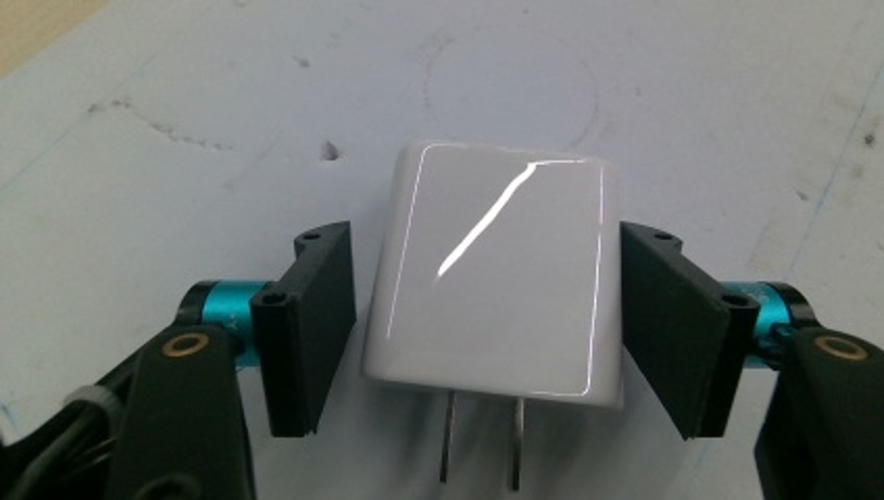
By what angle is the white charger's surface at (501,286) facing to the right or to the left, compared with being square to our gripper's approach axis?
0°
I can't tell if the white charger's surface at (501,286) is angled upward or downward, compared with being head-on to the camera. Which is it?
Up
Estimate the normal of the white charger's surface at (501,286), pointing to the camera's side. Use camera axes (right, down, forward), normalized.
x=0.00, y=-0.29, z=-0.96
